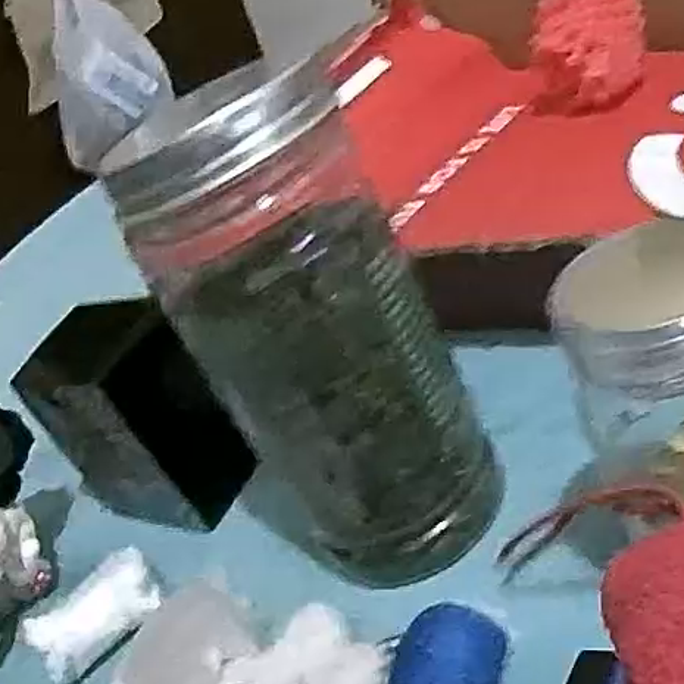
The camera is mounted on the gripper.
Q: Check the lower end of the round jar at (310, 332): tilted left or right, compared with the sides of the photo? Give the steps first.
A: Ends: lower (439, 569); upper (202, 87)
Result: right
